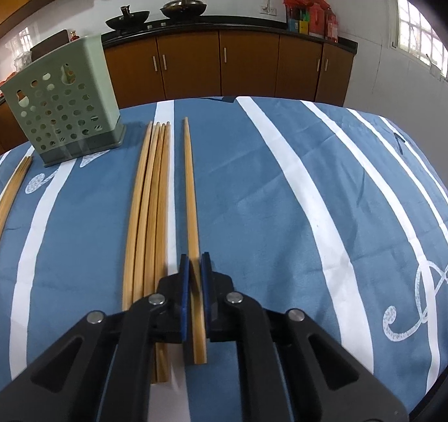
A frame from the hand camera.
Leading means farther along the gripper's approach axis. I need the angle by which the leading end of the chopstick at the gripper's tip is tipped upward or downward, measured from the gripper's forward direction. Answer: 38 degrees up
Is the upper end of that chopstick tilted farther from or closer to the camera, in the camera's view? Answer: farther
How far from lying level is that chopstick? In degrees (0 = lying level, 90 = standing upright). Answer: 0 degrees
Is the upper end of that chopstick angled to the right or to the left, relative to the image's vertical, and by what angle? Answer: 4 degrees left
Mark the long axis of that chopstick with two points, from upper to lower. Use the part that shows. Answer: (186, 117) and (201, 364)
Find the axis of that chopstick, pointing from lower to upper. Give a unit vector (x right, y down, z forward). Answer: (-0.14, -0.80, 0.58)
